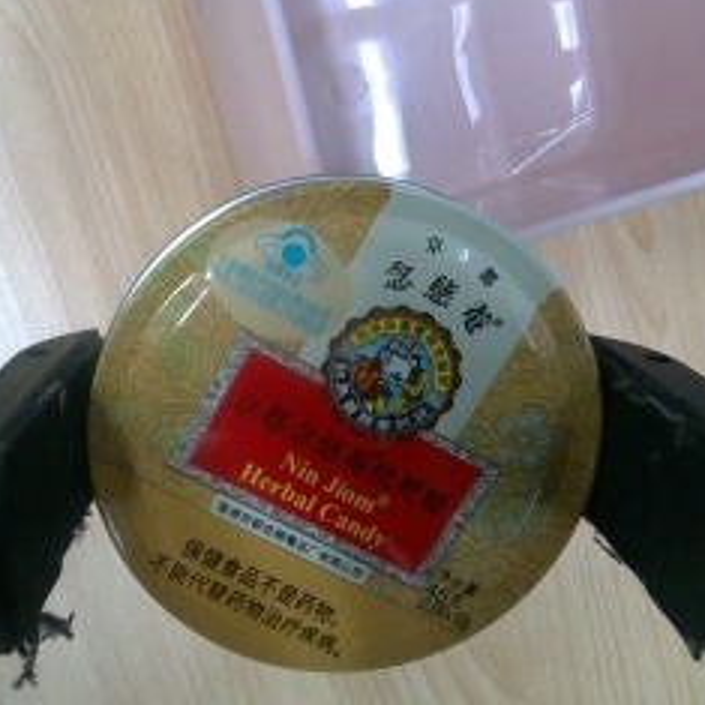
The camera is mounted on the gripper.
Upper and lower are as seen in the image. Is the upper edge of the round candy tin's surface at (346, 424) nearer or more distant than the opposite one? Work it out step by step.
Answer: Normal (right, down, forward): (0.12, 0.19, -0.98)
Result: nearer
